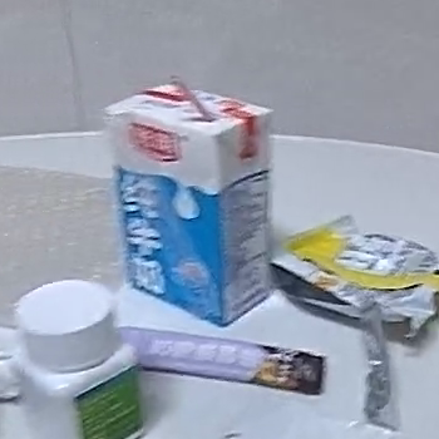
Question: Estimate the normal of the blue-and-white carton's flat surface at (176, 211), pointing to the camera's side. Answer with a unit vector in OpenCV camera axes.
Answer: x=-0.62, y=0.38, z=-0.69

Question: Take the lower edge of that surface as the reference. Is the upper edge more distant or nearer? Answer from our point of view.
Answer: nearer

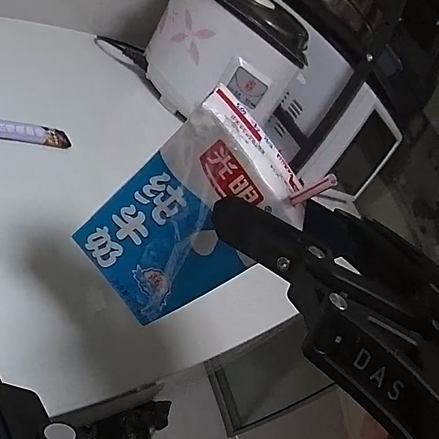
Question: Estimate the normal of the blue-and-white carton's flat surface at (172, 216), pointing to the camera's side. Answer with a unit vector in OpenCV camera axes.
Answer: x=-0.19, y=0.48, z=-0.86

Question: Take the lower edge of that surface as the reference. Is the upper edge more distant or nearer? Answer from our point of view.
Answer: nearer

